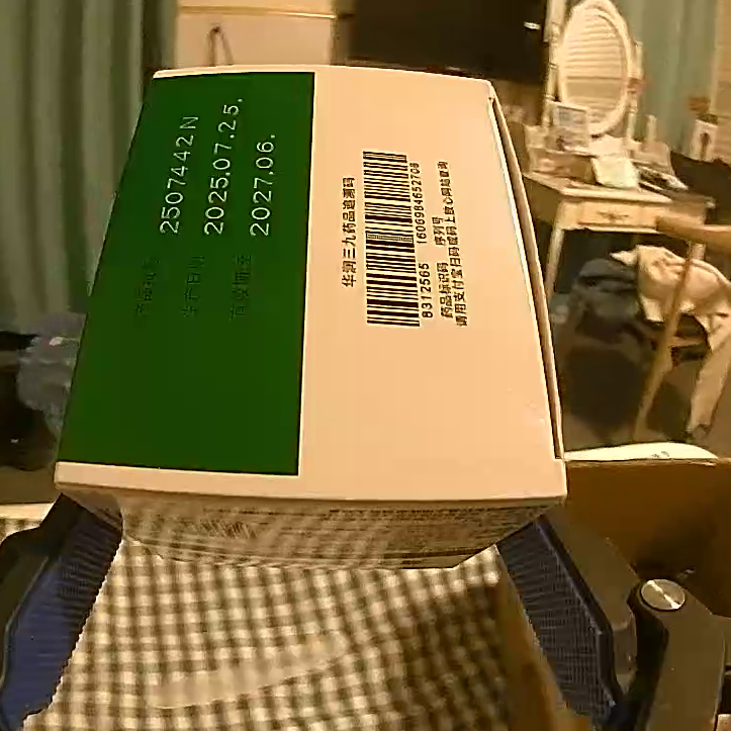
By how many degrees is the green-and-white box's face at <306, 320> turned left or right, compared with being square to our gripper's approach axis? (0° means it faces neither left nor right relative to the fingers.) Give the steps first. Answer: Normal (right, down, forward): (0.07, -0.42, -0.91)
Fingers: (-0.10, -0.35, 0.93)
Result: left by 3 degrees
